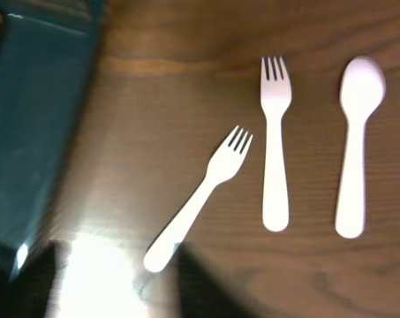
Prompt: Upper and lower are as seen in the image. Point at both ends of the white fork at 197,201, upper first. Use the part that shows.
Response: 247,131 and 147,269

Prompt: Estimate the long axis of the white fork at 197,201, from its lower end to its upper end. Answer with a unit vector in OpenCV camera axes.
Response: [0.56, -0.82, 0.06]

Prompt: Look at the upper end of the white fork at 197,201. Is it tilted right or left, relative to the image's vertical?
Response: right

